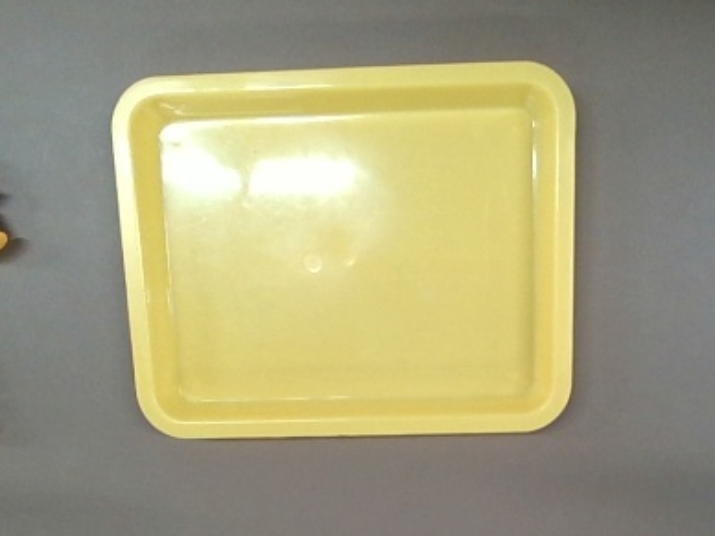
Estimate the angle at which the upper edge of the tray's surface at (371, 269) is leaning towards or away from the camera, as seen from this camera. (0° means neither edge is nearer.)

1° away from the camera.

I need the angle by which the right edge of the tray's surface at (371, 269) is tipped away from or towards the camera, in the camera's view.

5° towards the camera.

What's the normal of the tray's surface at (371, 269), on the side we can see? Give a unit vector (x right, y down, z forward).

x=-0.10, y=-0.02, z=-0.99

